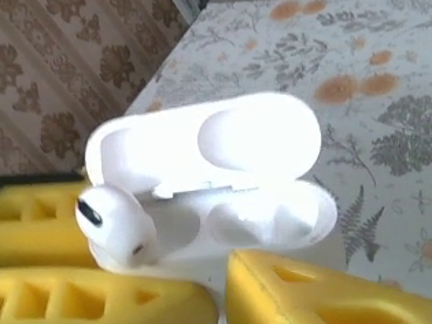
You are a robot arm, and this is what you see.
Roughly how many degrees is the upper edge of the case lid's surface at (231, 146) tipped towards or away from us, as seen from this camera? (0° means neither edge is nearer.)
towards us by 1°
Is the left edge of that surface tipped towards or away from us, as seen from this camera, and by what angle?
away from us by 3°
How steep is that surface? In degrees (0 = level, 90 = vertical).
48°
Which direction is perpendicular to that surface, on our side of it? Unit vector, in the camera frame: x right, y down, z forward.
[-0.08, 0.05, -1.00]
